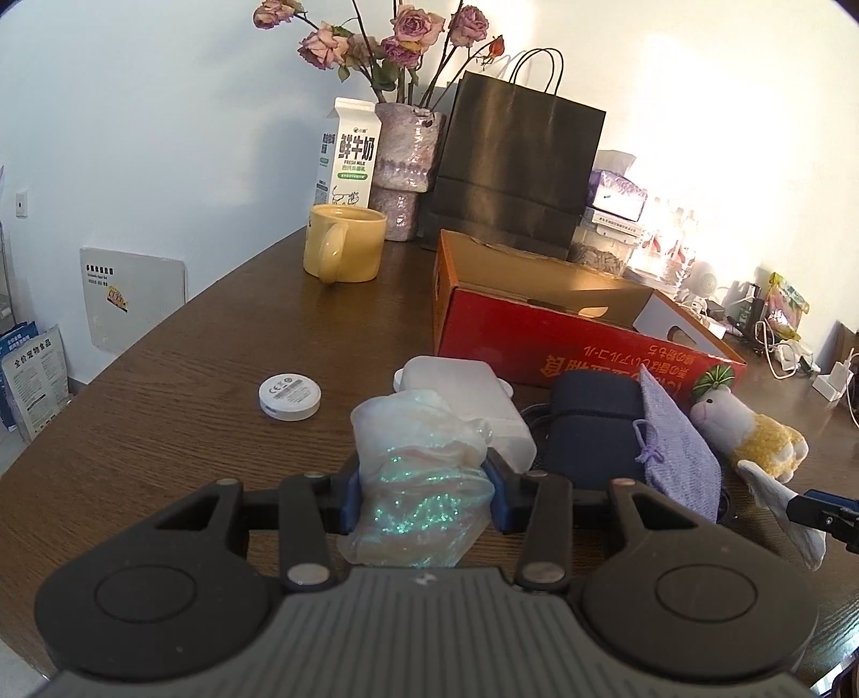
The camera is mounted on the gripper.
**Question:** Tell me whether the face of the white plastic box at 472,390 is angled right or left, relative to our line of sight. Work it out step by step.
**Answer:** Normal (right, down, forward): (0.17, -0.88, -0.44)
Result: right

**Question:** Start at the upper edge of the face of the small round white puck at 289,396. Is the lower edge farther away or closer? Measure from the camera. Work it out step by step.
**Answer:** Normal (right, down, forward): (0.22, -0.83, -0.50)
Result: closer

